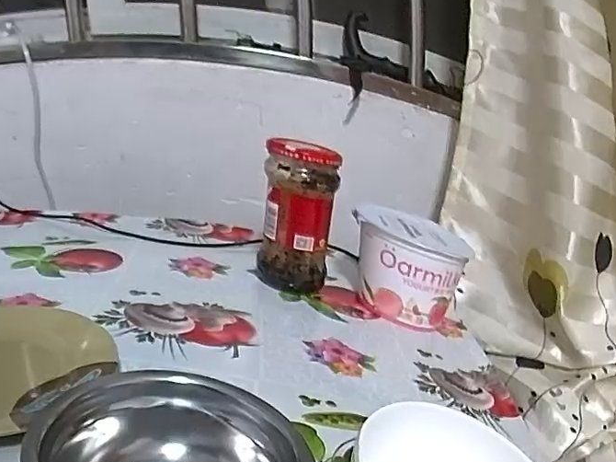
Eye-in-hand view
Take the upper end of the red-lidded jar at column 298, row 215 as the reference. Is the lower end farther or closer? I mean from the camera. Farther.
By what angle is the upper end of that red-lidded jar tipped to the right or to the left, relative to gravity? 2° left.
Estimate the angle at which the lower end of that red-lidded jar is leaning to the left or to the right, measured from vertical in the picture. 4° left.
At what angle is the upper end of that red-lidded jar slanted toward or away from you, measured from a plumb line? 0°.
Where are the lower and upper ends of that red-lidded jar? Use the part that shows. column 291, row 291 and column 302, row 140
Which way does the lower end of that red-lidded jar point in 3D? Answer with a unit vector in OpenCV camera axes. x=-0.15, y=0.95, z=0.27
